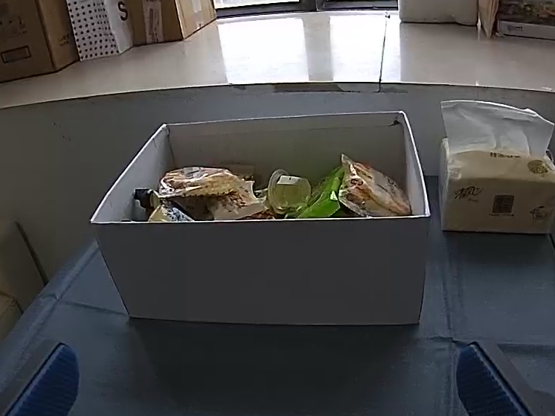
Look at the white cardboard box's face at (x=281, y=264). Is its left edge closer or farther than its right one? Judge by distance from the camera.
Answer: Farther.
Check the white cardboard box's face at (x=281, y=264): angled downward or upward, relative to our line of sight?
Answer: Downward.
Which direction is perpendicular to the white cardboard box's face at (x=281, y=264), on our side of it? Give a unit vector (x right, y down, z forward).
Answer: [-0.13, 0.56, -0.82]
